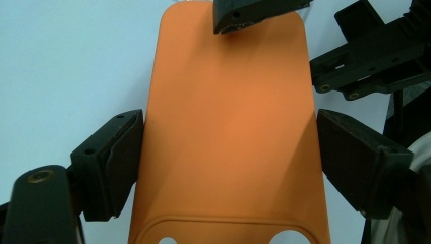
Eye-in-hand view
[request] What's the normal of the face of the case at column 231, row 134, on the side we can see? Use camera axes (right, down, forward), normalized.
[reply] x=0.01, y=-0.32, z=-0.95
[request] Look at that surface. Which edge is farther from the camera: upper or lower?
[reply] upper
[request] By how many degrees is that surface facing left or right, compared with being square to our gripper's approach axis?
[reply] right by 1 deg
